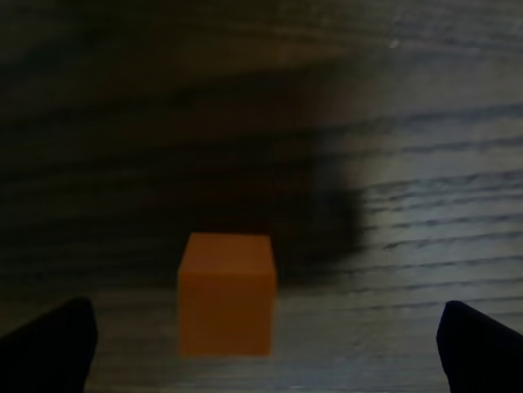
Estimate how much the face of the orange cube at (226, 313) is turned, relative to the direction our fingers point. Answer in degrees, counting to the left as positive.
-6
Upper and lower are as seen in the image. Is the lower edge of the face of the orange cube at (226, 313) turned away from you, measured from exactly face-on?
Yes.
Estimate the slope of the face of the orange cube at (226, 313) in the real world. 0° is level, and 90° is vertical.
3 deg.
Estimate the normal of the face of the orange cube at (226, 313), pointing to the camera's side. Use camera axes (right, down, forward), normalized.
[0.03, 0.24, -0.97]
